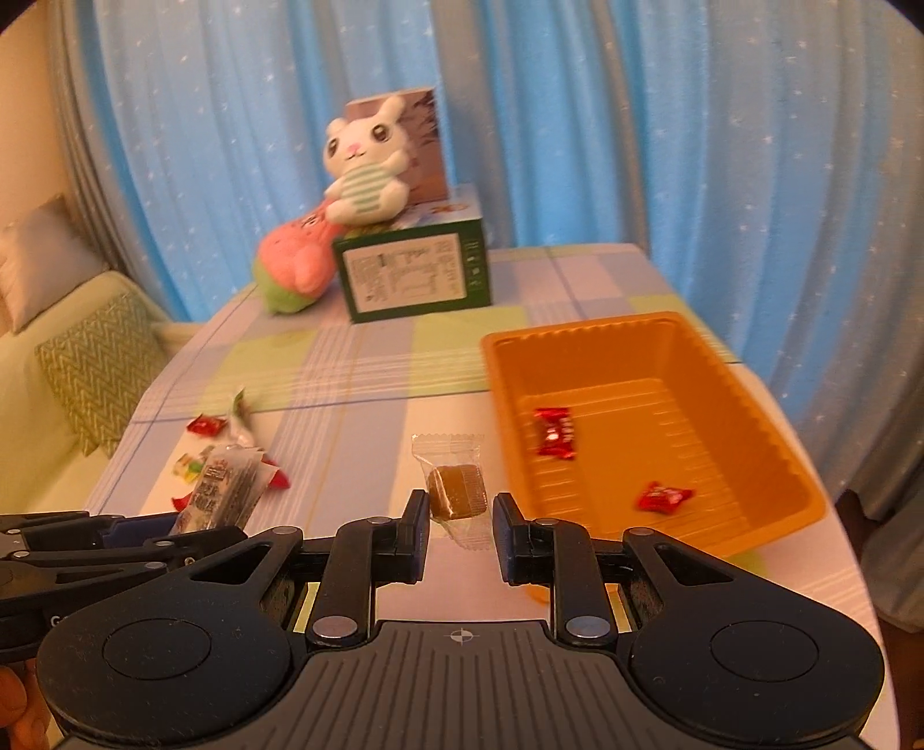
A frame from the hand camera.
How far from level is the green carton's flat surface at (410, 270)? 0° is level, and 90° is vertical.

86°.

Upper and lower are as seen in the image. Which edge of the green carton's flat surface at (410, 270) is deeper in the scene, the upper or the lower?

Lower.

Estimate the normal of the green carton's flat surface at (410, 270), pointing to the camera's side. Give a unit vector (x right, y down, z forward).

[0.00, 0.54, -0.84]

